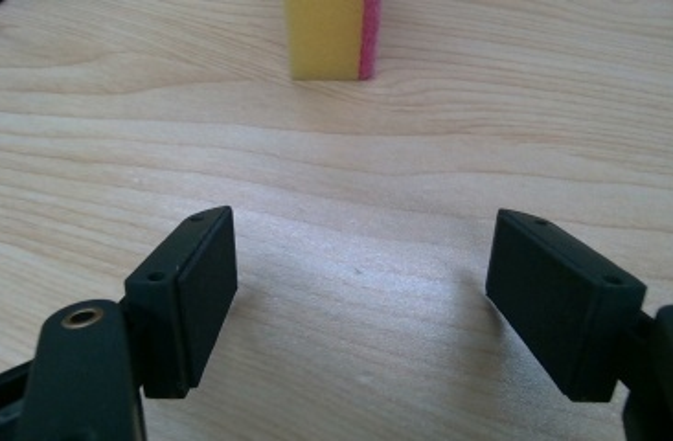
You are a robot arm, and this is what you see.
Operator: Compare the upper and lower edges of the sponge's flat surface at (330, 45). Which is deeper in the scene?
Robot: The lower edge.
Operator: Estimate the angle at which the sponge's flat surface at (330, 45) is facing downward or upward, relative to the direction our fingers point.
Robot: Downward by 44 degrees.
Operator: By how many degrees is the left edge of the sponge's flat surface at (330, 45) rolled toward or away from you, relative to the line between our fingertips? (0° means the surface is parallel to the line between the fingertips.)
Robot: Away from me by 6 degrees.
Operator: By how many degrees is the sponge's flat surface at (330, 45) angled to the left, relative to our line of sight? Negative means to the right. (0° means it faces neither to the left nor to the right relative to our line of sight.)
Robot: 7
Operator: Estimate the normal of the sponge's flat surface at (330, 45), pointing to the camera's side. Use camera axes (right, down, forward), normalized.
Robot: x=-0.09, y=0.88, z=-0.47
